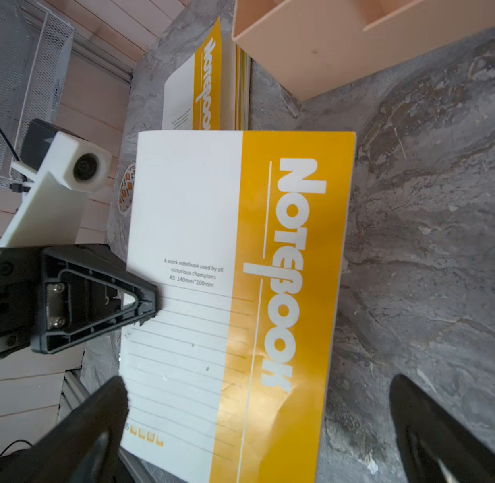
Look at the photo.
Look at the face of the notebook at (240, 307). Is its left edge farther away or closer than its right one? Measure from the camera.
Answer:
Farther away.
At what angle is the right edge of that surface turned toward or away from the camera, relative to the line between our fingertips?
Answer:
21 degrees toward.
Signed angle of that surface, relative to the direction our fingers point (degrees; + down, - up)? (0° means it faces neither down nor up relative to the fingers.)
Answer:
-27
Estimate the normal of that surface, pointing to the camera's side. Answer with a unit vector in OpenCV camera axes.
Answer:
[-0.41, 0.00, -0.91]
